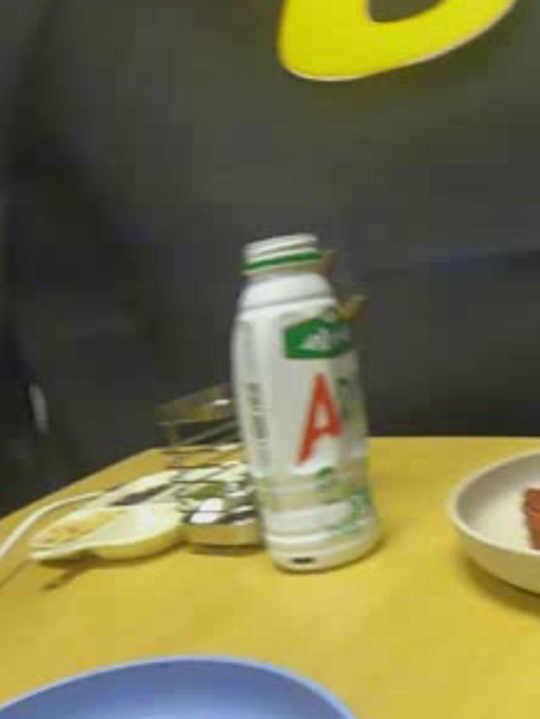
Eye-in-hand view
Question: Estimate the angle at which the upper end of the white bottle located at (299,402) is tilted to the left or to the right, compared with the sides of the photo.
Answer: left by 8°

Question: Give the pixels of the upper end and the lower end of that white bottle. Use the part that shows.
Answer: (283,236) and (329,570)

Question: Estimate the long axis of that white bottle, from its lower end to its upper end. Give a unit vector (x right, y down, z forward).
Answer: [-0.16, -0.99, 0.01]

